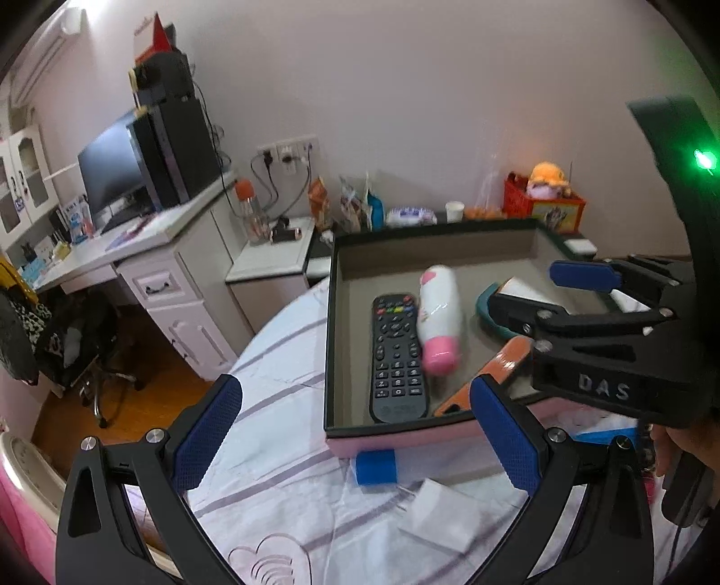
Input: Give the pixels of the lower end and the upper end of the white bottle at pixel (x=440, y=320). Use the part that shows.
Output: (x=442, y=375) and (x=435, y=265)
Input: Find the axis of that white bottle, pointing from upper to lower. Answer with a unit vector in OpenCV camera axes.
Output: [-0.10, 0.81, -0.58]
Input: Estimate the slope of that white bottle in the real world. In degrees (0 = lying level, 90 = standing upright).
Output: 12 degrees
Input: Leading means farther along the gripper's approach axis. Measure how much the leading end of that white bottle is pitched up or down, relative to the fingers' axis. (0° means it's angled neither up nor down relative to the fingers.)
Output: up by 40 degrees
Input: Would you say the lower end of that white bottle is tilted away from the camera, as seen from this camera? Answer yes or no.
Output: no
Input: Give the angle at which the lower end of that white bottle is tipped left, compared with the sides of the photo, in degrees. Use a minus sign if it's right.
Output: -3
